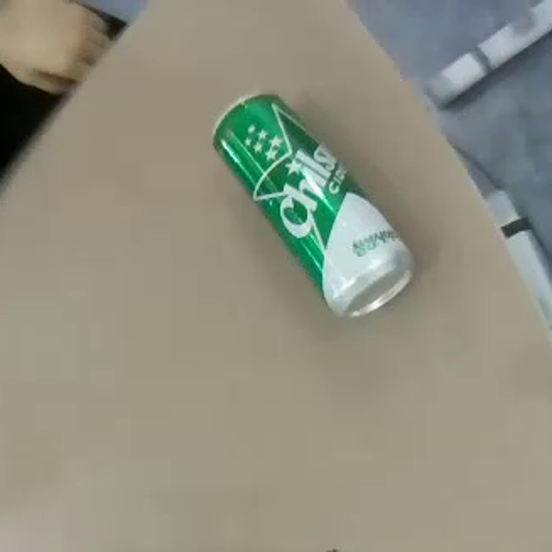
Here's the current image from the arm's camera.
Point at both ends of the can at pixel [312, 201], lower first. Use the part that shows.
[384, 303] and [235, 103]
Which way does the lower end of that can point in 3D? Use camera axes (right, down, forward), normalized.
(0.50, 0.77, -0.39)
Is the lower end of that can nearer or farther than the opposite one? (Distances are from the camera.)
nearer
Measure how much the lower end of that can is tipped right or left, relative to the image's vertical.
37° right
